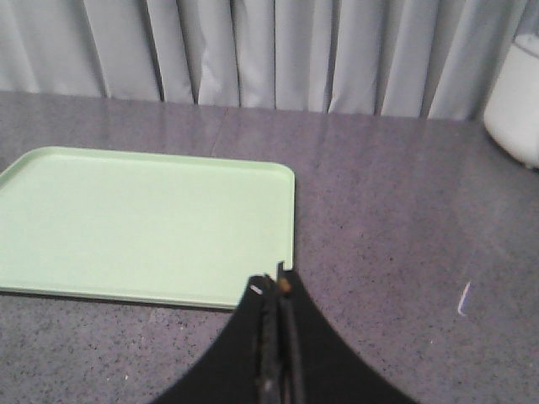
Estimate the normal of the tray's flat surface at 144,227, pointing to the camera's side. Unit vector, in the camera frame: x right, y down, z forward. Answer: [0.05, -0.82, -0.58]
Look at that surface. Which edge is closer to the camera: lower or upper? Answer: lower
